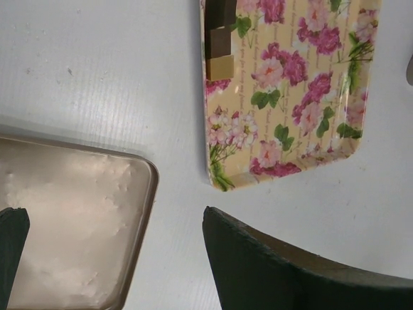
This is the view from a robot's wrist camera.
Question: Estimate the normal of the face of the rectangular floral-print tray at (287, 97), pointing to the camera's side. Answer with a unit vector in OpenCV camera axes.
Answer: [0.54, 0.25, -0.80]

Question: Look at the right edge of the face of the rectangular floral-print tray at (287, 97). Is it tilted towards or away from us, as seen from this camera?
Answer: Away

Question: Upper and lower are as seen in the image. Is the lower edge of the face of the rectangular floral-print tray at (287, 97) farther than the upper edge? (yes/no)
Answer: Yes

